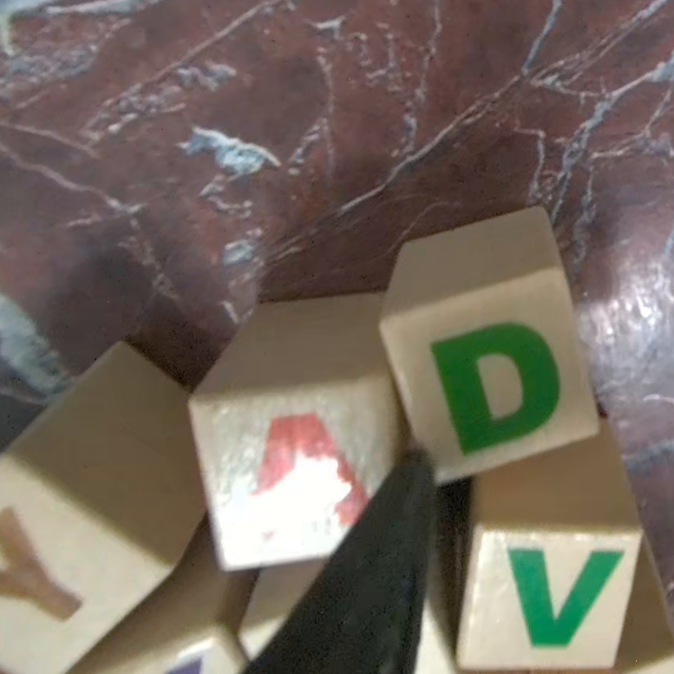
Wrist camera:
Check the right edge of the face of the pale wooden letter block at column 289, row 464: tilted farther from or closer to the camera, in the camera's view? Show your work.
Normal (right, down, forward): x=-0.21, y=0.49, z=-0.85
Result: closer
